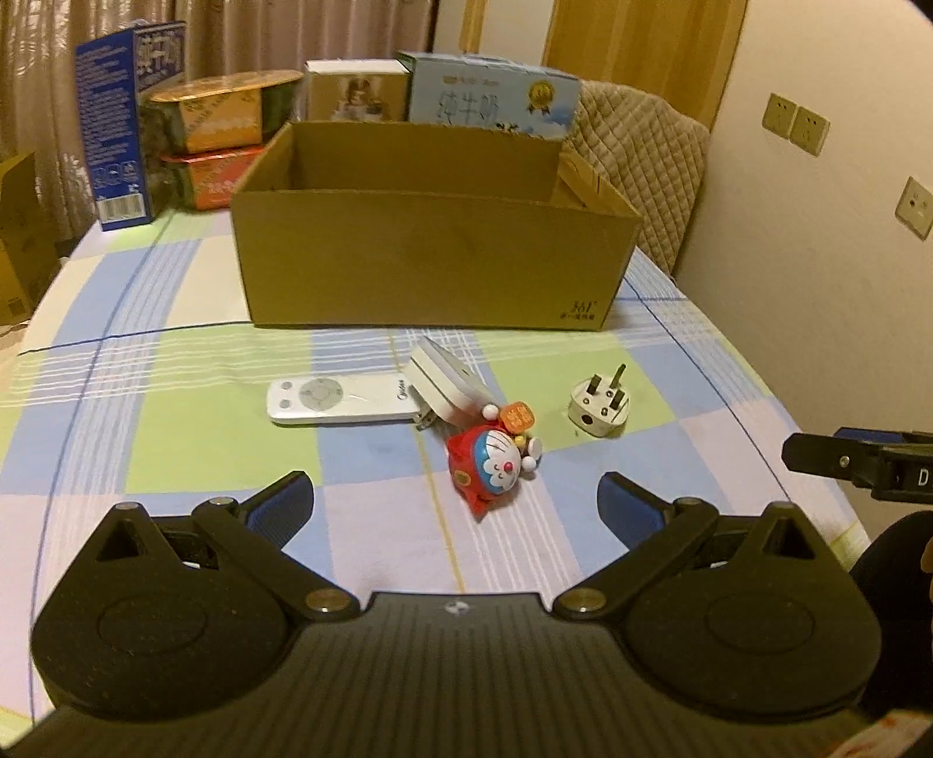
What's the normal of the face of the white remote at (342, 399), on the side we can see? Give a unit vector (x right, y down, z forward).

(0.16, -0.66, -0.73)

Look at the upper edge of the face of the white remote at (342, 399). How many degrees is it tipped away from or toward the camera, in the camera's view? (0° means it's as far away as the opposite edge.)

away from the camera by 39 degrees

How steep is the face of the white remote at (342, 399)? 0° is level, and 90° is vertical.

1 degree

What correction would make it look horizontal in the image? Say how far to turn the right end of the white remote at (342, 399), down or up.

turn it down by 2 degrees

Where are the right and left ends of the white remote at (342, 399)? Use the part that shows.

(419, 395) and (266, 402)

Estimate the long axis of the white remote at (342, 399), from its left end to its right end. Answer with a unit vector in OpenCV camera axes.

(0.97, -0.04, 0.25)

